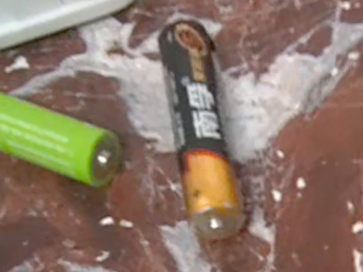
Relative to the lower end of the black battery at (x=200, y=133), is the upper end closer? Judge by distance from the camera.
No.
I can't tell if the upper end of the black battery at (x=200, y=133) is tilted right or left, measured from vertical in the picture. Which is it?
Left.
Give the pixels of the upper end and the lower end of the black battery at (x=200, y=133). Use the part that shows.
(x=179, y=19) and (x=219, y=239)
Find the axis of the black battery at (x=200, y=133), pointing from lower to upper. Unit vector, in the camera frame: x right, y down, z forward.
[-0.12, -0.77, 0.62]
